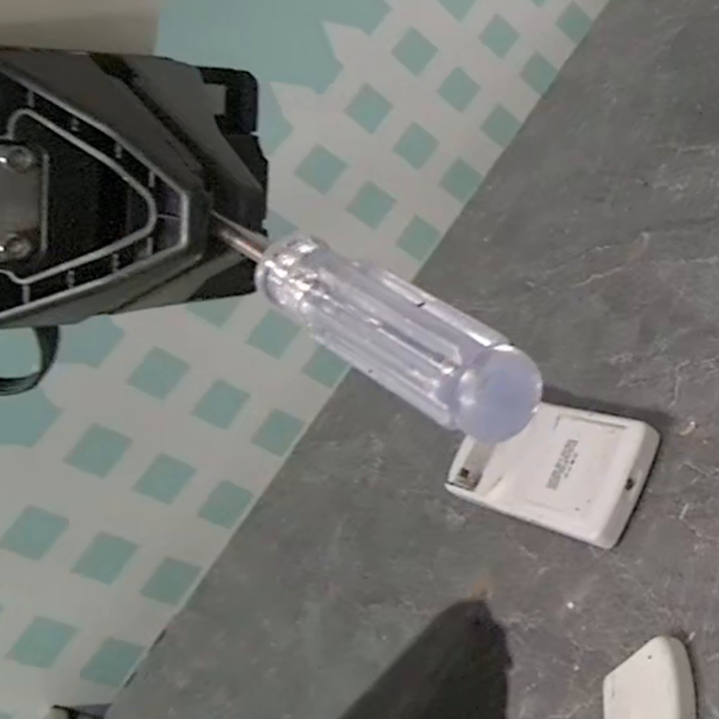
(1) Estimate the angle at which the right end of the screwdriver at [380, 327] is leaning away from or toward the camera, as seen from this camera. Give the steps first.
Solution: Ends: right [531, 417]; left [211, 226]
Axis, left to right (right, down, forward): [0.52, 0.36, -0.78]
Result: Toward the camera by 53 degrees.
